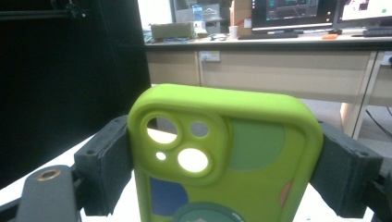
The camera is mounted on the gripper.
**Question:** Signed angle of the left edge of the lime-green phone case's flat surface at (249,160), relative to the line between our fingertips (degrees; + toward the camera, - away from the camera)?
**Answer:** -7

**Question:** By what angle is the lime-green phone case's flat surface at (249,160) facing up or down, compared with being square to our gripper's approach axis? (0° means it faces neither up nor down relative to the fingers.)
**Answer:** 2° down.

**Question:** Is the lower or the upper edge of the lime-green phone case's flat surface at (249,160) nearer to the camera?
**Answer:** Upper.

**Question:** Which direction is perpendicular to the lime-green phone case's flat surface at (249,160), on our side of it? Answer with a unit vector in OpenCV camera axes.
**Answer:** [-0.11, 0.33, -0.94]

